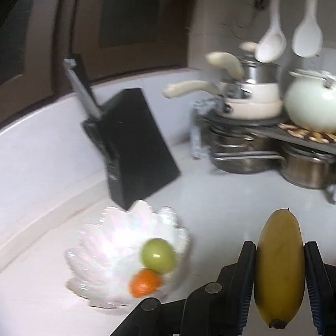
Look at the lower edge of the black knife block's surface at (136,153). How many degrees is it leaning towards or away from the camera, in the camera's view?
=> 15 deg away
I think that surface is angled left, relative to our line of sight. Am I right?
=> No
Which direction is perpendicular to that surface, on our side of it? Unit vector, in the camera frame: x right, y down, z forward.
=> [0.61, 0.28, -0.74]
